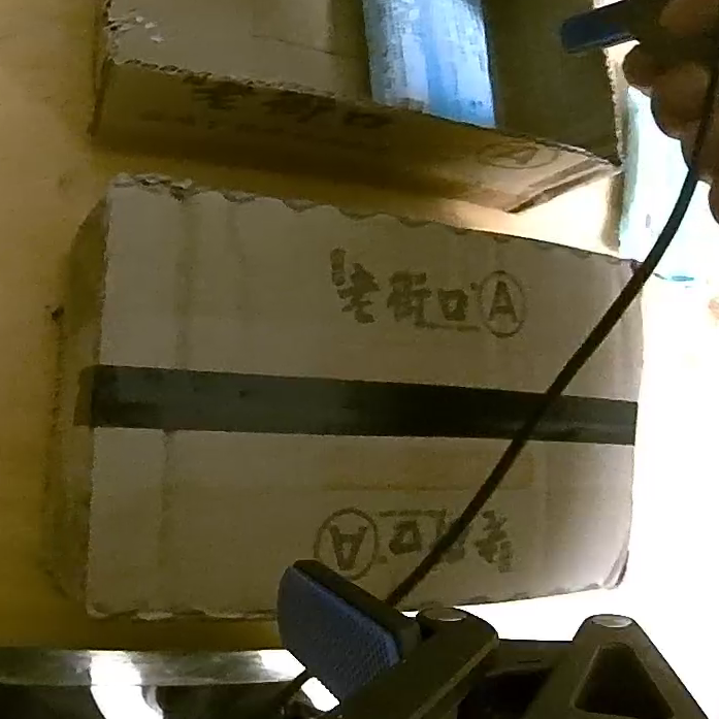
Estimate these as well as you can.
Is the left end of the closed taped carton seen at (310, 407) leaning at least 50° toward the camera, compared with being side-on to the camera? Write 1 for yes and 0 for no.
0
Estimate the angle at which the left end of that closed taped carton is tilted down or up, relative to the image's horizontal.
3° up
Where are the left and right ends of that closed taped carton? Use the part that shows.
(80, 396) and (538, 417)
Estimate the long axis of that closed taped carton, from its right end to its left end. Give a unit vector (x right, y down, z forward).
x=-0.88, y=-0.06, z=-0.48
